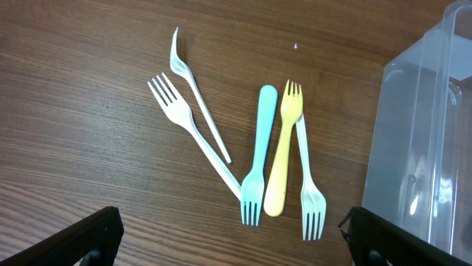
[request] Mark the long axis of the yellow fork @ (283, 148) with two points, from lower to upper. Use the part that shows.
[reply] (270, 216) and (296, 81)
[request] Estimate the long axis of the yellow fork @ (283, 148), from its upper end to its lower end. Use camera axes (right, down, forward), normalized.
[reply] [-0.23, 0.95, -0.21]
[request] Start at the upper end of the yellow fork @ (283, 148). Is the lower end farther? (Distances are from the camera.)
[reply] no
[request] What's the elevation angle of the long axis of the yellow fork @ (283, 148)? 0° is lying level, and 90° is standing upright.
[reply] 1°
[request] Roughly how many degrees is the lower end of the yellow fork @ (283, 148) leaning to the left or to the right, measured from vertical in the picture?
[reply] left by 11°
